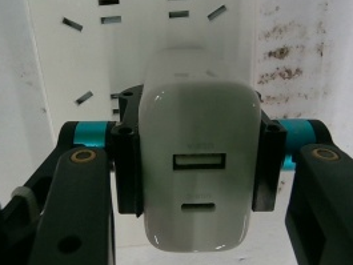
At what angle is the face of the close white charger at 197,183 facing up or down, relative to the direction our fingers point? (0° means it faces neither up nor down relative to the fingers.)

down by 1°

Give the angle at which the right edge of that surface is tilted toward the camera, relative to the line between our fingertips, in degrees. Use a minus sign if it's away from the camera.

0

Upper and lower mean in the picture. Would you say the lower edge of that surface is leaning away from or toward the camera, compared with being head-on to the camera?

away

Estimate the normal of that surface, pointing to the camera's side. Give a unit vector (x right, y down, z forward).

x=0.06, y=0.40, z=-0.91

